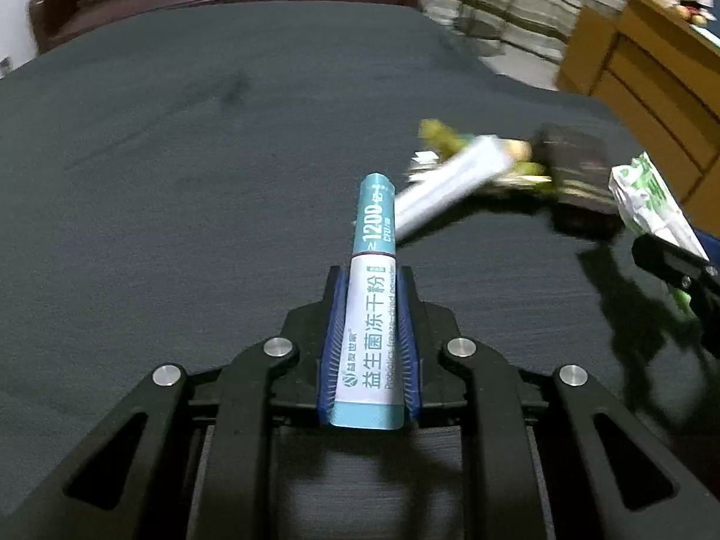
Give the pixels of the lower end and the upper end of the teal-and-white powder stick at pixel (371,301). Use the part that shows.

(366,428) and (376,173)

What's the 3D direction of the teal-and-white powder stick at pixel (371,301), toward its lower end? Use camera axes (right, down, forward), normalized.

x=-0.06, y=0.86, z=-0.51

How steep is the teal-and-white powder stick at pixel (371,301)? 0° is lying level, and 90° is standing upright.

0°

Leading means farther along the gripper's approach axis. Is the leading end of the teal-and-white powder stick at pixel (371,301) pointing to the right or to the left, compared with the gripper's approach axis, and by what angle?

3° to the right

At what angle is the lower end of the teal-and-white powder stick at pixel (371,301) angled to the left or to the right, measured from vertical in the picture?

2° to the left

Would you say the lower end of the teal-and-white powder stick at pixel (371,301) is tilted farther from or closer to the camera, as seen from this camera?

closer to the camera

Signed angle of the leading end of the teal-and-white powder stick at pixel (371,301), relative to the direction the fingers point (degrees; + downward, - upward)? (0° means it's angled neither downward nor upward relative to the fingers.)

-31

